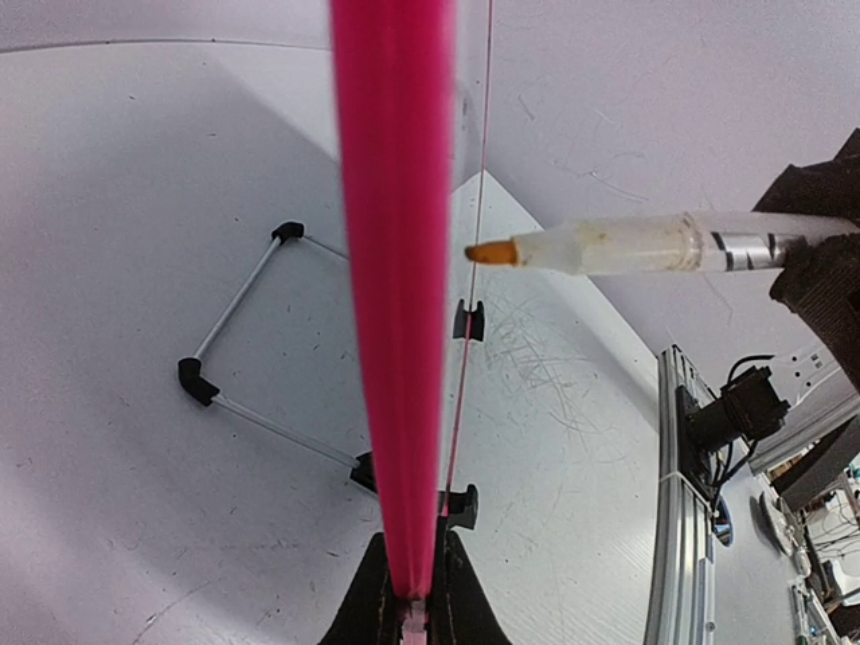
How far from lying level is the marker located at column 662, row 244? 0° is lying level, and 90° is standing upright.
40 deg
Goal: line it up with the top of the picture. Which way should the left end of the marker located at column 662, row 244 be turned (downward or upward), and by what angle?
Turn it 4 deg up
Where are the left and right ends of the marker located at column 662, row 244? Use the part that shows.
column 466, row 261 and column 859, row 233
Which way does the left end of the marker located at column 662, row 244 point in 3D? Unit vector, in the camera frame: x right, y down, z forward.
(-0.99, 0.11, 0.00)
